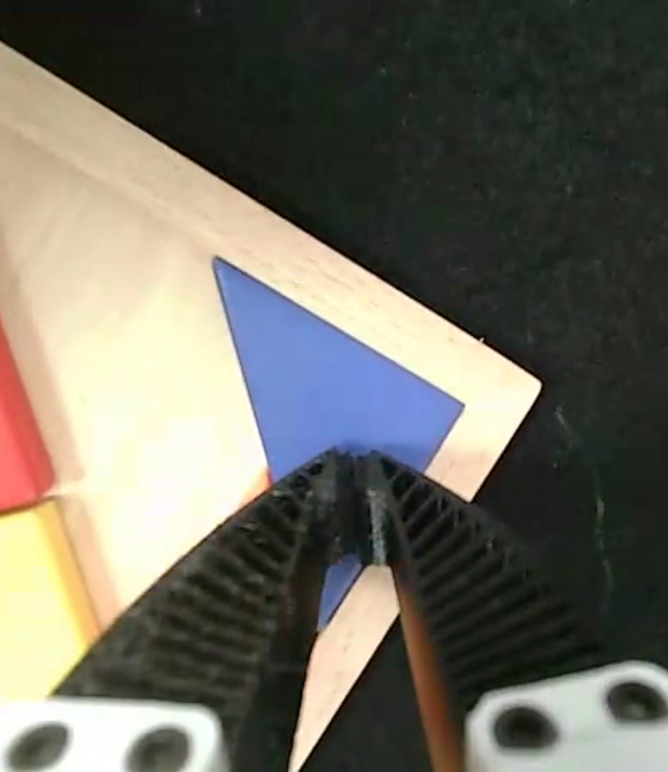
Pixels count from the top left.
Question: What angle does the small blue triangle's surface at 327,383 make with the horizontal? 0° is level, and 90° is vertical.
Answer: 3 degrees

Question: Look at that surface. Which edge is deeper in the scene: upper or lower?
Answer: The lower edge

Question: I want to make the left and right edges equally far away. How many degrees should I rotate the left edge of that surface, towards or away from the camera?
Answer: Turn it towards the camera by 3 degrees

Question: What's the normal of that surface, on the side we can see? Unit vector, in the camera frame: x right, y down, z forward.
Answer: (-0.04, 0.19, -0.98)

